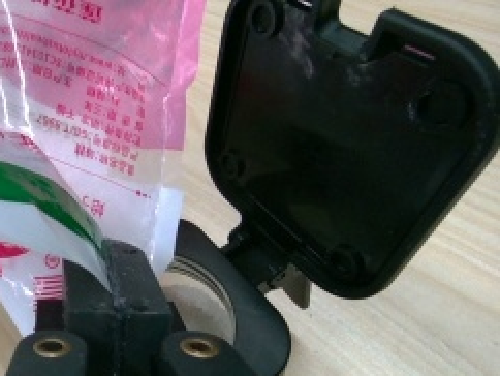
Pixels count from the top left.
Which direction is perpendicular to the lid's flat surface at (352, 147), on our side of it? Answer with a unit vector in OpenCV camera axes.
(-0.77, 0.35, -0.54)

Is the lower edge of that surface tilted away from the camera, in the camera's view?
yep

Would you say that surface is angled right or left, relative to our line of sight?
left

